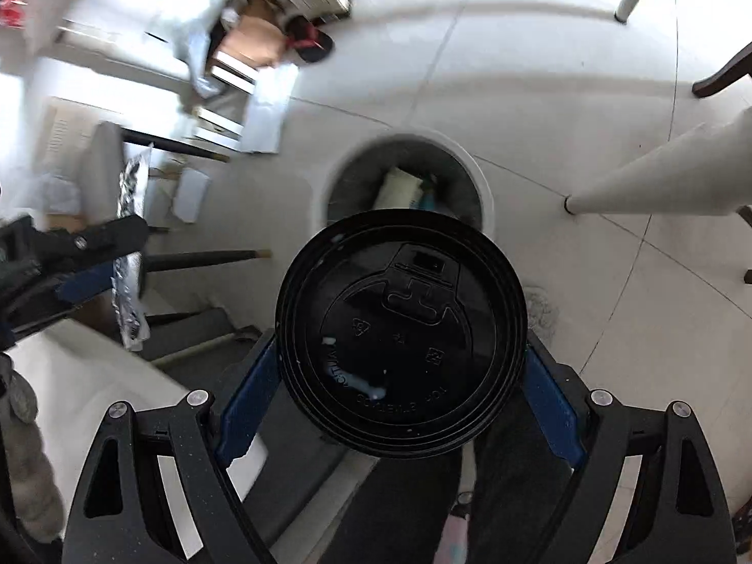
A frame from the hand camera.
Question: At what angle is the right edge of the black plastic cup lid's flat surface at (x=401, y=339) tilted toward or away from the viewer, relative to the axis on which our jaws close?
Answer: Toward the viewer by 3°

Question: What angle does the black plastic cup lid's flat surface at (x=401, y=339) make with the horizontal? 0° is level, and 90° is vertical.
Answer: 18°

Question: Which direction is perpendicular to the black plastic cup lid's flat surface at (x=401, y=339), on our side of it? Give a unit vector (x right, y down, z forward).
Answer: (-0.13, -0.11, -0.99)

